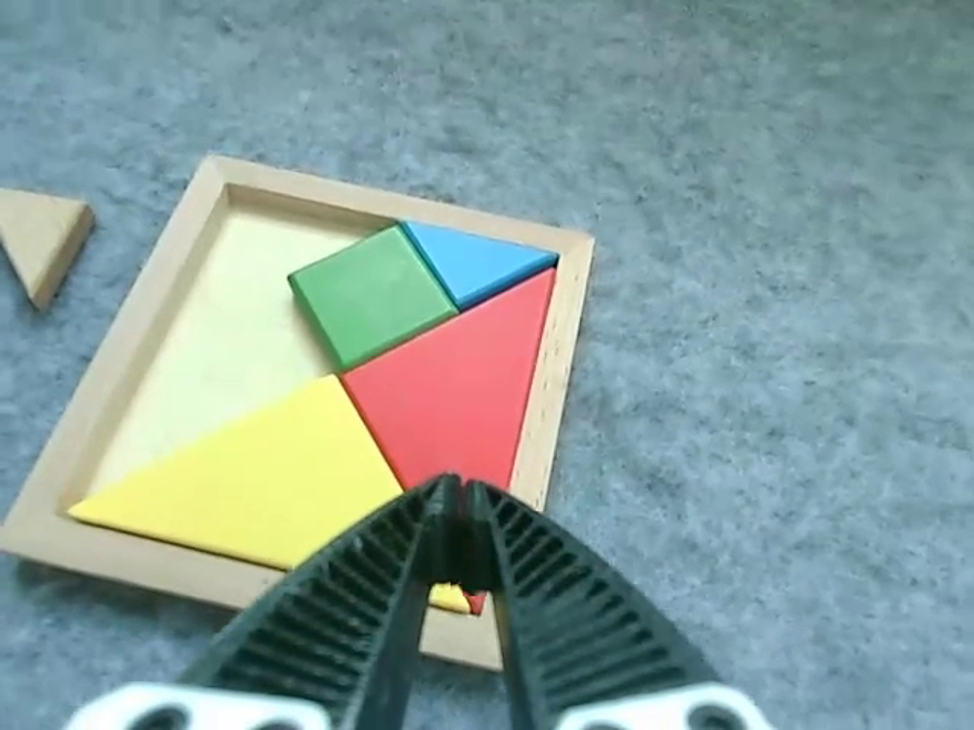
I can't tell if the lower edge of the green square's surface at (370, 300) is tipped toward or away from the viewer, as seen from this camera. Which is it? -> toward
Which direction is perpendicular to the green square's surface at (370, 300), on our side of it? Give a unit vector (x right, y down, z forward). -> (0.04, -0.46, -0.88)
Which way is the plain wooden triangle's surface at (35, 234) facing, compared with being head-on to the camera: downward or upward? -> up
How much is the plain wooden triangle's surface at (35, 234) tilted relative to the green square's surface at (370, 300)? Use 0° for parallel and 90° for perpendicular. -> 2 degrees
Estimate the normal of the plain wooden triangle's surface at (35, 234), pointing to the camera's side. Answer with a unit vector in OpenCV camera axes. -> (0.07, -0.46, -0.88)
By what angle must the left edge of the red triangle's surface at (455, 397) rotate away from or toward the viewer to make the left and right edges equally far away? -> turn it 1 degree away from the viewer
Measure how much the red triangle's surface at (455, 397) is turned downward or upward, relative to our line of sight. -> 24 degrees up
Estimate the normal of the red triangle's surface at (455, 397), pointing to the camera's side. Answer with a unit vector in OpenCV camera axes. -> (0.05, -0.45, -0.89)
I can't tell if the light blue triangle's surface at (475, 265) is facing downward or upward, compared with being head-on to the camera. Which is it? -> up
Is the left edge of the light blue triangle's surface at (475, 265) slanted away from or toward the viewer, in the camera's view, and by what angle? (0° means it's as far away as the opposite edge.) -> 3 degrees toward
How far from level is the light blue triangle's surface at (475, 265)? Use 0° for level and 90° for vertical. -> 2 degrees
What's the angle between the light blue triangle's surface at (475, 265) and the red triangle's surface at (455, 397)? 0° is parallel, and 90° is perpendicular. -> 2 degrees
